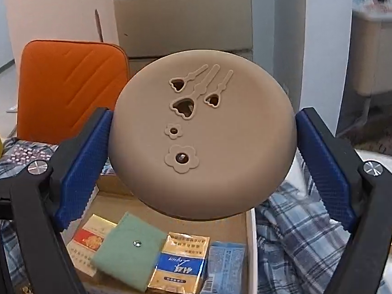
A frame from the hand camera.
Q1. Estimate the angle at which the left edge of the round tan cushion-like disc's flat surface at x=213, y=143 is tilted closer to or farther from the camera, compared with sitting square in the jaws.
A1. 0°

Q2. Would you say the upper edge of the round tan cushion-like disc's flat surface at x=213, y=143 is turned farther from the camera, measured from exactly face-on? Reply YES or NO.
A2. YES

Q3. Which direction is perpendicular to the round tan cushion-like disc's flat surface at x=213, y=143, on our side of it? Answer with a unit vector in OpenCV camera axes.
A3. [-0.03, -0.43, -0.90]

